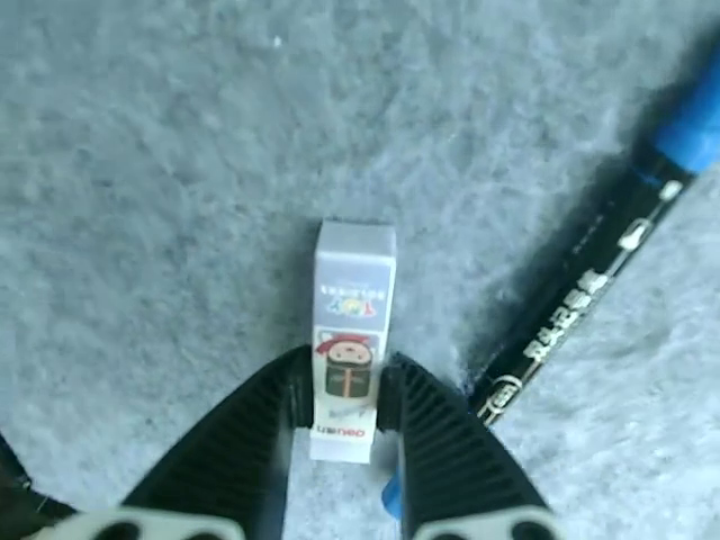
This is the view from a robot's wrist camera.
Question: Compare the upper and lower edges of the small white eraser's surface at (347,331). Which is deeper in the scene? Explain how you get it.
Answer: Normal (right, down, forward): [-0.05, 0.60, -0.80]
Result: the lower edge

